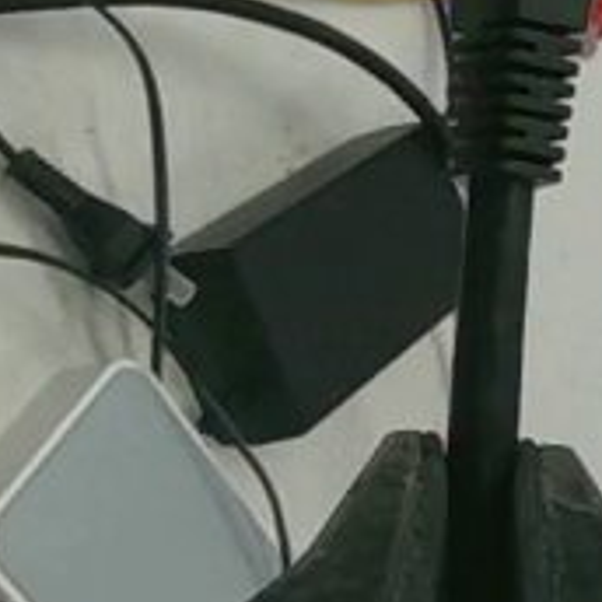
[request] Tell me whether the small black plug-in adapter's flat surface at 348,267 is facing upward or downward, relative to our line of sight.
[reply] Up.
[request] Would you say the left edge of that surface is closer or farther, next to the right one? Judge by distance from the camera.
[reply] Closer.
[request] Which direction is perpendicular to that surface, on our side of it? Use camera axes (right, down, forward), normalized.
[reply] (0.72, -0.15, -0.68)
